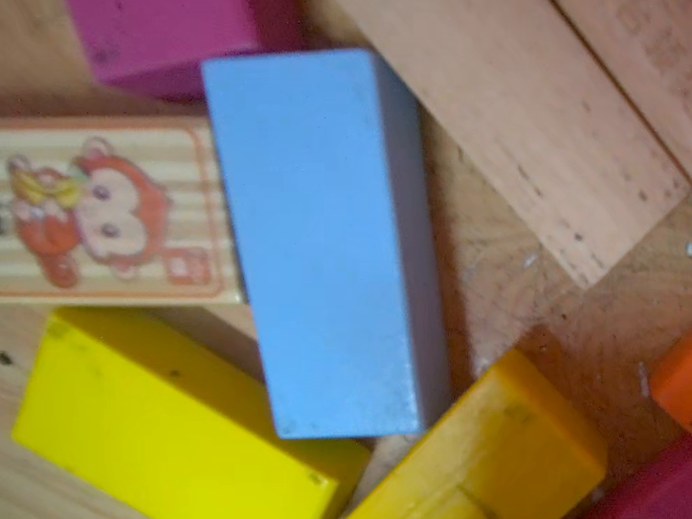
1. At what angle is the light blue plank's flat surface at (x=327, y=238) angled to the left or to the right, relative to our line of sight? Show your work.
Normal (right, down, forward): x=-0.48, y=0.10, z=-0.87
Result: 31 degrees to the left.
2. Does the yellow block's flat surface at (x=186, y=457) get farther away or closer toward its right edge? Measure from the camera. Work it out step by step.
Normal (right, down, forward): x=-0.53, y=0.08, z=-0.84
Result: Closer.
